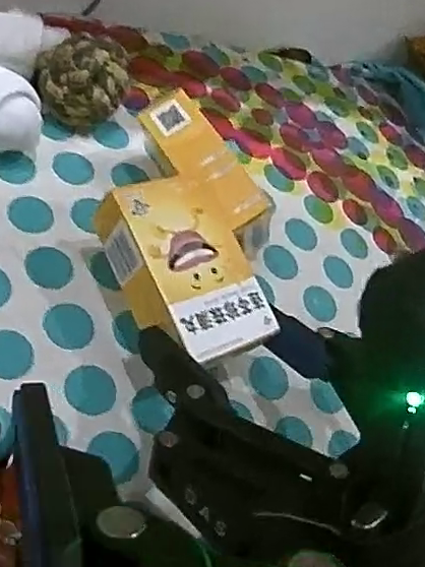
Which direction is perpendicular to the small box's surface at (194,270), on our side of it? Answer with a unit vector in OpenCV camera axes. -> [0.47, -0.44, -0.77]
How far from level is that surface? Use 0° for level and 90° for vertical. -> 5°
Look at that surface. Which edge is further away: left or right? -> the right edge
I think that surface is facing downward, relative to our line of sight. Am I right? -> no
